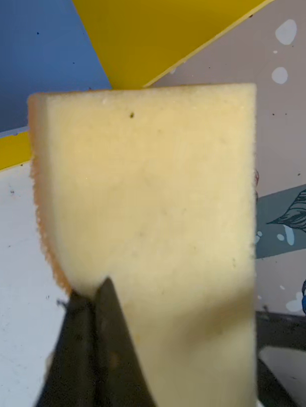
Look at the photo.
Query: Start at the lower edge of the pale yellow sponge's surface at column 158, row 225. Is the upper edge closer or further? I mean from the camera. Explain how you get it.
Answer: Normal (right, down, forward): x=0.57, y=0.30, z=-0.76
Result: closer
